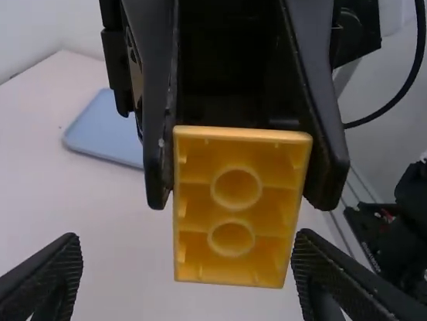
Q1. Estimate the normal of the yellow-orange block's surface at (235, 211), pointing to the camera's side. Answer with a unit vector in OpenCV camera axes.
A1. [0.03, 0.47, -0.88]

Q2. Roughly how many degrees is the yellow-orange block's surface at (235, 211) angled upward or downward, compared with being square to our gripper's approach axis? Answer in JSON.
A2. {"direction": "up", "degrees": 2}

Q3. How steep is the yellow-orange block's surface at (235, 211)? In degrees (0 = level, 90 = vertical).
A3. 84 degrees.

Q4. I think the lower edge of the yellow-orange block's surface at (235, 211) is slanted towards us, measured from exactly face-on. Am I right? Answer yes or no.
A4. No.

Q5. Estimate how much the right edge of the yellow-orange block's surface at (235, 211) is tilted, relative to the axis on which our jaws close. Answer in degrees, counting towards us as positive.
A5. 3

